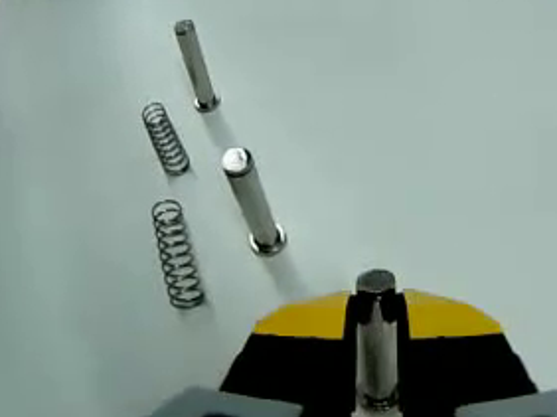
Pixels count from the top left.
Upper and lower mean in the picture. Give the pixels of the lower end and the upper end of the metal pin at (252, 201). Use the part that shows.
(275, 254) and (231, 148)

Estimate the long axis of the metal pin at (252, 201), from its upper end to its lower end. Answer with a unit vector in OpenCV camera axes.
[0.18, 0.54, 0.82]

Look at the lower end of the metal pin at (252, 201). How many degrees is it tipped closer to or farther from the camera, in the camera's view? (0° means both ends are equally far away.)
55 degrees farther from the camera

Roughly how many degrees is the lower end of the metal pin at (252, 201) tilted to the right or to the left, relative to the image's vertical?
22 degrees to the right

